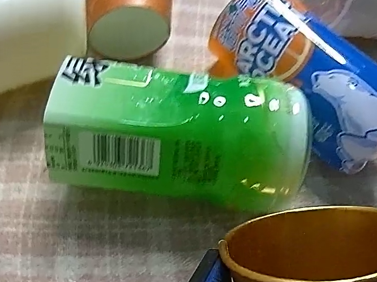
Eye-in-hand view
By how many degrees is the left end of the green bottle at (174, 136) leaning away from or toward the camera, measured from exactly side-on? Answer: Away from the camera by 4 degrees
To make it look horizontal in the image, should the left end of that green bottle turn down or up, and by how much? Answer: Turn it down by 9 degrees
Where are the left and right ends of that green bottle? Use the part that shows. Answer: (44, 115) and (308, 158)
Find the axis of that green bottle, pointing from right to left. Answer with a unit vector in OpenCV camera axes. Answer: (-0.99, -0.16, 0.02)
